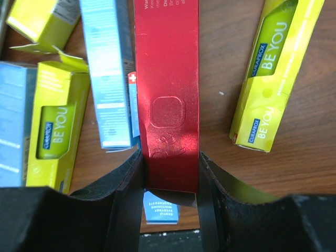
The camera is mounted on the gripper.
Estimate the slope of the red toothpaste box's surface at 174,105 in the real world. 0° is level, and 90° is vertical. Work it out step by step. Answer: Normal (right, down, forward): [-0.20, 0.15, -0.97]
Up: [-0.15, 0.22, -0.96]
Result: 5 deg.
